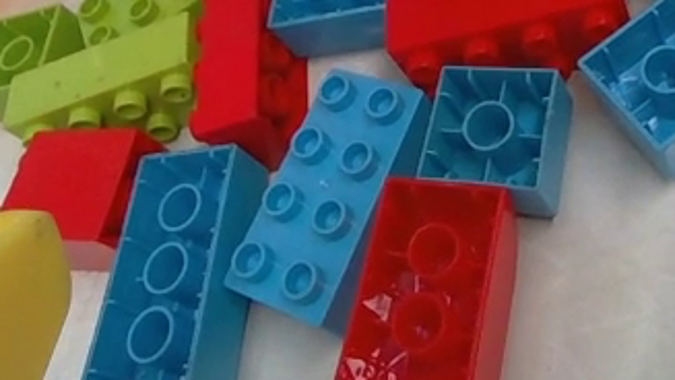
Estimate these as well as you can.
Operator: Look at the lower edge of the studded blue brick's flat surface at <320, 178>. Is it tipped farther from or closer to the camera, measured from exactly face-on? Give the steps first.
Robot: Normal (right, down, forward): [-0.45, -0.36, -0.82]
Result: closer
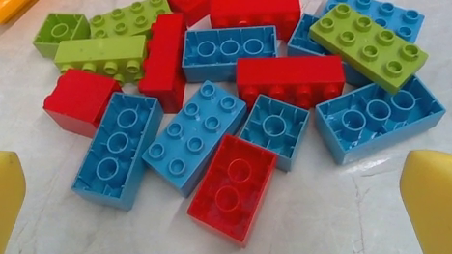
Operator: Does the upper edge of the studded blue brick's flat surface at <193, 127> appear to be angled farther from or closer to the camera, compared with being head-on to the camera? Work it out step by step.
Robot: Normal (right, down, forward): [-0.12, -0.44, -0.89]
Result: farther
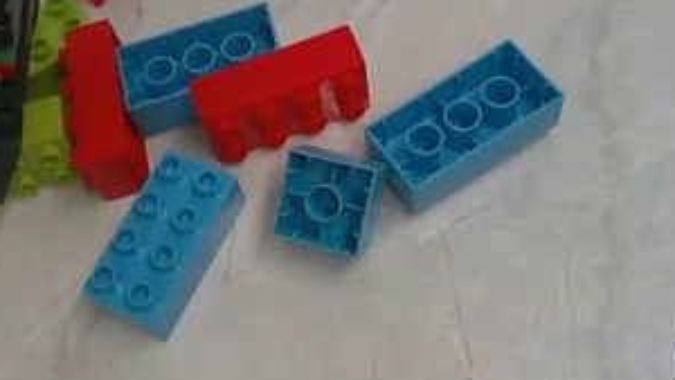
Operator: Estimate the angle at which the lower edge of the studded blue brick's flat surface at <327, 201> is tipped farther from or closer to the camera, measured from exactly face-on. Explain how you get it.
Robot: Normal (right, down, forward): [-0.20, -0.07, -0.98]
Result: closer by 4 degrees
